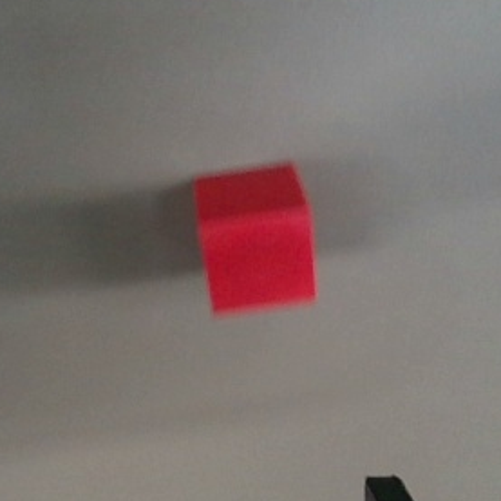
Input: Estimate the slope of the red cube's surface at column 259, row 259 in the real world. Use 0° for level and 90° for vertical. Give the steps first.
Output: Normal (right, down, forward): x=0.12, y=0.49, z=-0.87
Up: x=0.11, y=0.51, z=-0.85
Result: 2°
